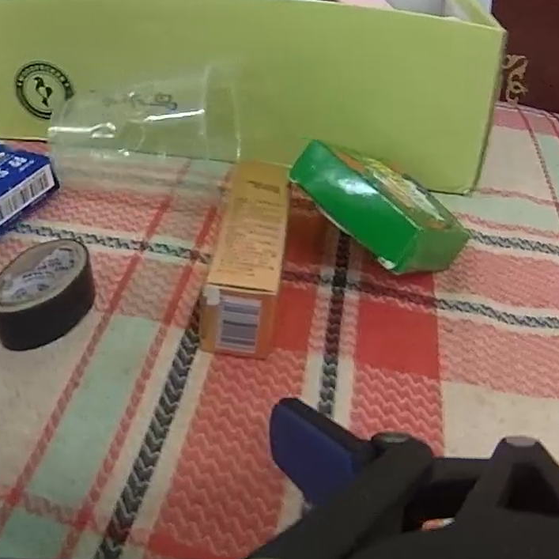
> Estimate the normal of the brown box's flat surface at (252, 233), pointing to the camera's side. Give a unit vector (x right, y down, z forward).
x=0.12, y=-0.75, z=-0.65
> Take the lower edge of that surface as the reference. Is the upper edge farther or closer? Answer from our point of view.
Farther
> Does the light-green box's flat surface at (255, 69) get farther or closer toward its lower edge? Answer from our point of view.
Farther
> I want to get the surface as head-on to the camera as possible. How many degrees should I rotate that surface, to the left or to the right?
Turn it 9° to the right
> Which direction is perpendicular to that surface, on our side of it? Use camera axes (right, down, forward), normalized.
x=-0.15, y=0.66, z=-0.74
